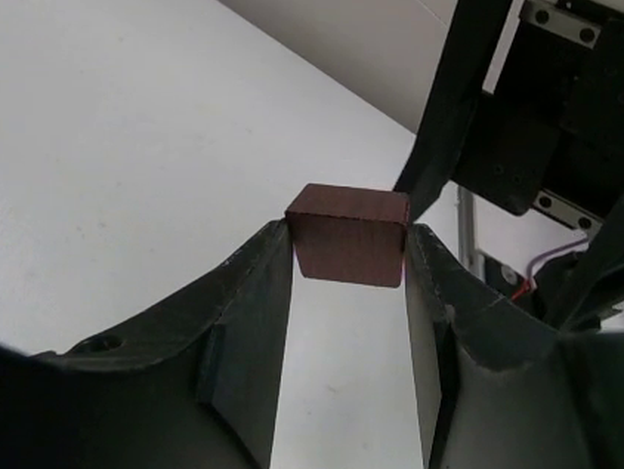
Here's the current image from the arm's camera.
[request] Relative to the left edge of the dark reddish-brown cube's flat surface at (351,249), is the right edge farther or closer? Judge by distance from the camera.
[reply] closer
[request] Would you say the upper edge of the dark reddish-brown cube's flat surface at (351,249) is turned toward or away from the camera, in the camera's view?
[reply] toward
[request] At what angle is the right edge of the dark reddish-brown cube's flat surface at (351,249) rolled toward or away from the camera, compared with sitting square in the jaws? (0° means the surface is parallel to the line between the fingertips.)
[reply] 7 deg toward
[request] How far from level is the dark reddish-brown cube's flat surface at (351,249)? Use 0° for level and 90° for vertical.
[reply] 85 deg
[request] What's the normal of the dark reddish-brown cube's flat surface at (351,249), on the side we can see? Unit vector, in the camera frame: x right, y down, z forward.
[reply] (-0.17, 0.81, -0.56)
